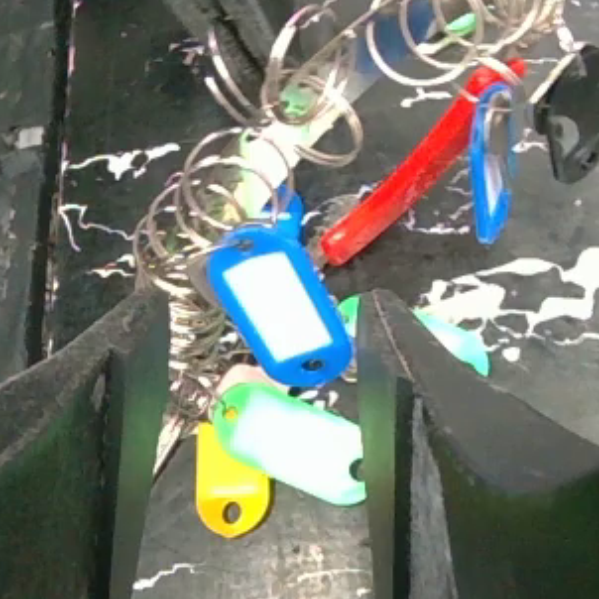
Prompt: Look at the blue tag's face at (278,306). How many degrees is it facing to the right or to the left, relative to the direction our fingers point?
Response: To the right by 1 degree.

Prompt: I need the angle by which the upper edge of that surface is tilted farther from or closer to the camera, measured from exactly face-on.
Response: Closer to the camera by 41 degrees.

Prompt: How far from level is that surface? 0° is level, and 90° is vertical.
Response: 62 degrees.

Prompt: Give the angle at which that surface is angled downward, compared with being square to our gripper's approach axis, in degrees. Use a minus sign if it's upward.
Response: -16

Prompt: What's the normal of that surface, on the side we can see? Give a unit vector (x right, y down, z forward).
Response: [0.04, 0.65, -0.76]

